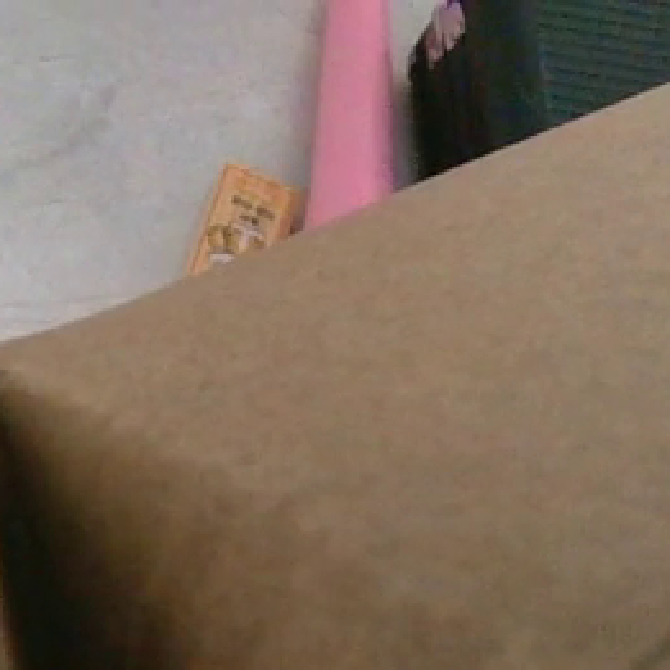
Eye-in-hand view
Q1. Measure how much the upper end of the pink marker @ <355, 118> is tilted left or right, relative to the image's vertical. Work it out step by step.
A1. Ends: upper <361, 0>; lower <348, 226>
Result: Right by 3 deg.

